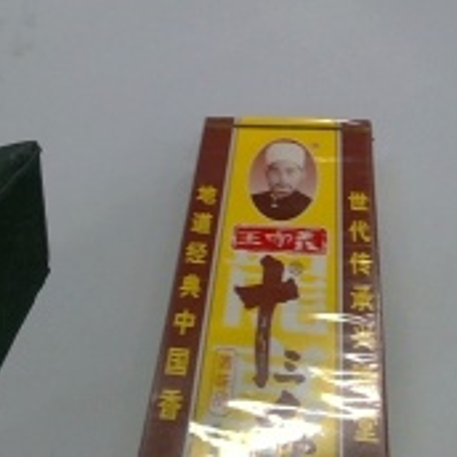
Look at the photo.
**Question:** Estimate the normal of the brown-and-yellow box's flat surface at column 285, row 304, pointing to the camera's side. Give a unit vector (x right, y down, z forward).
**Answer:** [-0.08, -0.54, -0.84]

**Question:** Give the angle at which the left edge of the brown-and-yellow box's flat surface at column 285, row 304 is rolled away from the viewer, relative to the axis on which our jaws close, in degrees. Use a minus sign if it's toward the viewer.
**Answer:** 6

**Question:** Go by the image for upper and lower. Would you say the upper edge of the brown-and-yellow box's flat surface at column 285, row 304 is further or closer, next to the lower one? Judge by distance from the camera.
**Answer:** Further

